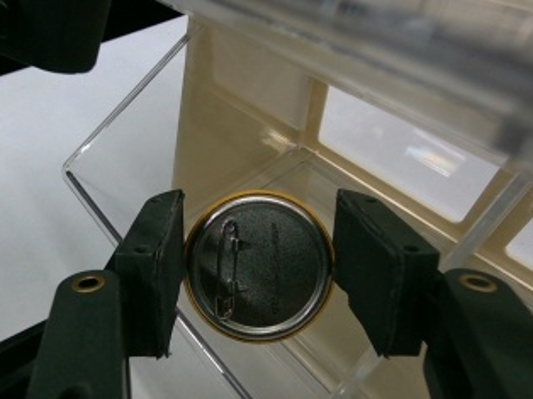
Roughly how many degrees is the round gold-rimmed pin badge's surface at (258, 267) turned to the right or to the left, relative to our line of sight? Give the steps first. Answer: Normal (right, down, forward): [0.03, -0.02, -1.00]
Result: 1 degree right
